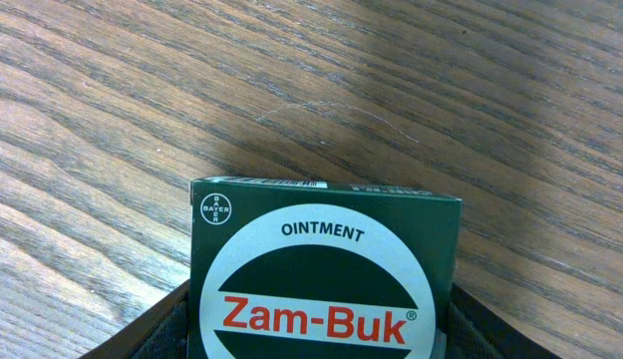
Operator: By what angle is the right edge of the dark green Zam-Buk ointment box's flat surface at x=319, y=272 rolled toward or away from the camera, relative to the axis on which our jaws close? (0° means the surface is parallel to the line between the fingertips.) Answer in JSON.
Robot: {"direction": "toward", "degrees": 3}
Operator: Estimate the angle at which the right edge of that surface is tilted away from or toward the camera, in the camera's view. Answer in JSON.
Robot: {"direction": "toward", "degrees": 1}
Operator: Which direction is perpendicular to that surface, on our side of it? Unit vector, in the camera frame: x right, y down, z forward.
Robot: x=-0.04, y=0.02, z=-1.00
